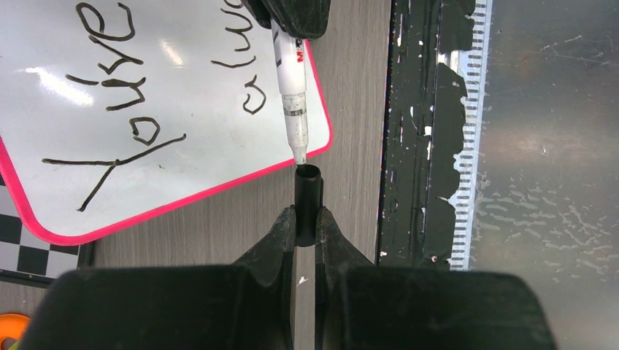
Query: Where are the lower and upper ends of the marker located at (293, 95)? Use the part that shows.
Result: (300, 164) and (285, 18)
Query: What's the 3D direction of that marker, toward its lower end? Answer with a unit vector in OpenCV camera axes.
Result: [0.08, 0.84, 0.53]
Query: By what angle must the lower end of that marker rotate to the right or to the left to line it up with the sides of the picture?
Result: turn it left by 6 deg
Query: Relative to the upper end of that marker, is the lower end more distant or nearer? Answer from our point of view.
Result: more distant
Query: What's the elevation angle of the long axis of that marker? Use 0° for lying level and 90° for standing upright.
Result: 27 deg
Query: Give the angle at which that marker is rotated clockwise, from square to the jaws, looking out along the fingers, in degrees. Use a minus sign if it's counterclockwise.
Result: -5
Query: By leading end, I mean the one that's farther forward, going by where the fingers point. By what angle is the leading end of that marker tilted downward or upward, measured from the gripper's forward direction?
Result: up by 72 deg
